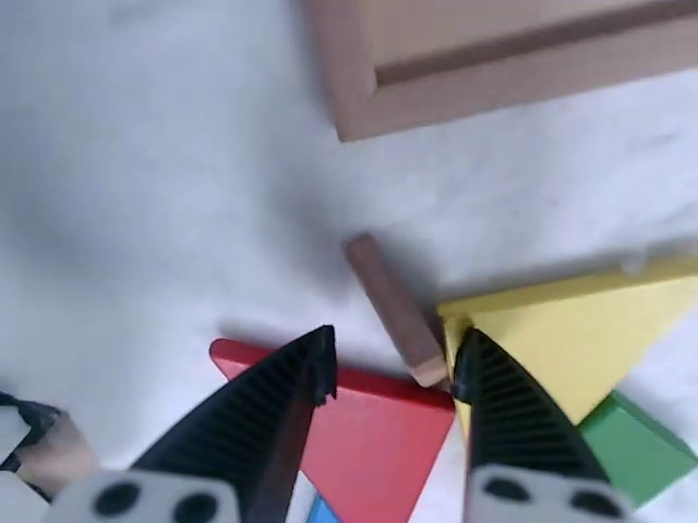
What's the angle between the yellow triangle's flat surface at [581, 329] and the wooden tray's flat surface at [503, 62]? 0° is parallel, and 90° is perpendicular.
1 degree

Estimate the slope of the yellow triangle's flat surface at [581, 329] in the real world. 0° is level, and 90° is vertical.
0 degrees

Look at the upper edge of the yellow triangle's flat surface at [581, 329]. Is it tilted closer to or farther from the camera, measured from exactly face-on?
closer to the camera

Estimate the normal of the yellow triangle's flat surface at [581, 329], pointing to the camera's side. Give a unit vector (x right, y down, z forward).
[-0.06, 0.43, -0.90]

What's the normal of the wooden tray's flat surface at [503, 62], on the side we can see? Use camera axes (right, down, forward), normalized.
[-0.05, 0.41, -0.91]

